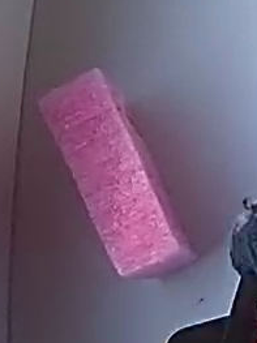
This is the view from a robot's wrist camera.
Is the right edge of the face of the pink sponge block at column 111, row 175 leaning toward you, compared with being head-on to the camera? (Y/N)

Y

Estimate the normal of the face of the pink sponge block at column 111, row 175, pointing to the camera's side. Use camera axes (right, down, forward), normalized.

(-0.28, -0.13, -0.95)

